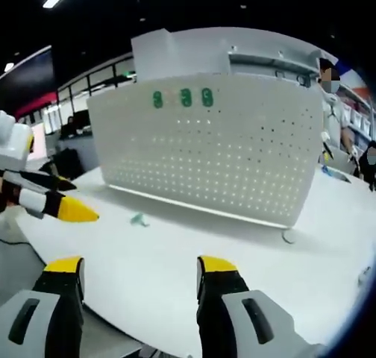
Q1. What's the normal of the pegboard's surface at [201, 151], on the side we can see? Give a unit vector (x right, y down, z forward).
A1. (-0.33, 0.43, -0.84)

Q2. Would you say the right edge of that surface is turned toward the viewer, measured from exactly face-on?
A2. yes

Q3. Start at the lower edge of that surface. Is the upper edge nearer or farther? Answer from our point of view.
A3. nearer

